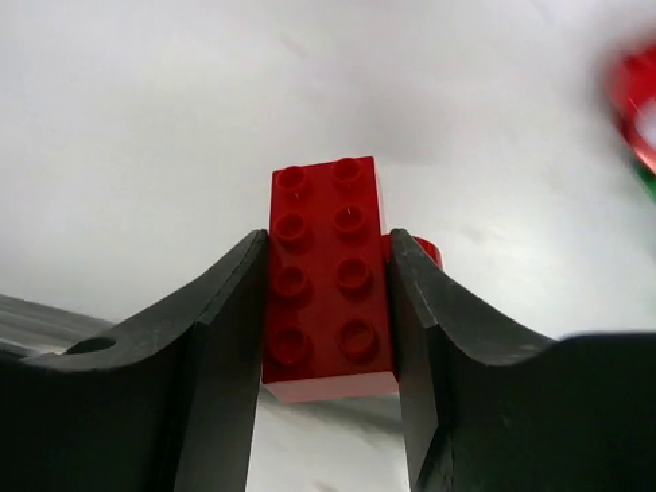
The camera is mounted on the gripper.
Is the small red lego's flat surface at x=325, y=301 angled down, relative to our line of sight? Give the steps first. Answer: Normal (right, down, forward): x=-0.16, y=-0.60, z=-0.78
Result: No
